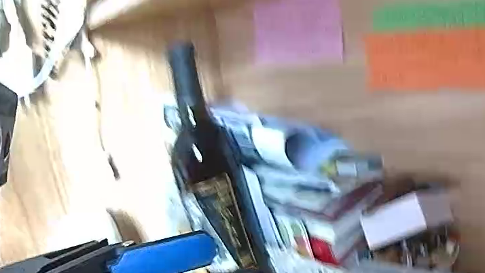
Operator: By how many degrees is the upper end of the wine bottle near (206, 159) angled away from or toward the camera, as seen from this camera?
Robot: toward by 2 degrees
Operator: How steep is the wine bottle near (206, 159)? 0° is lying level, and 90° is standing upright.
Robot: 77 degrees
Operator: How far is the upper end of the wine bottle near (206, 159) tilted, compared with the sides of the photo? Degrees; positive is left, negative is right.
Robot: 19
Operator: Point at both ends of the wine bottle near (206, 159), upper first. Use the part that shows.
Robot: (175, 44) and (252, 270)
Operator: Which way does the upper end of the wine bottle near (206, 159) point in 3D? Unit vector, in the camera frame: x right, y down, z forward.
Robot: (-0.34, -0.94, -0.01)
